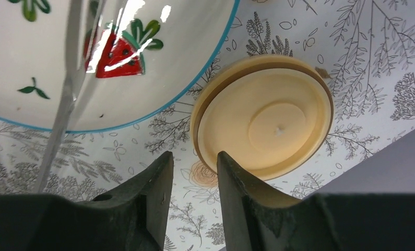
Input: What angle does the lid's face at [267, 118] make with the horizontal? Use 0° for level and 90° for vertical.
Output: 1°
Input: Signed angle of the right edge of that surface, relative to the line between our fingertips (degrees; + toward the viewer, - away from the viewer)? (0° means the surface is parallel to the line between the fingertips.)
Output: -5
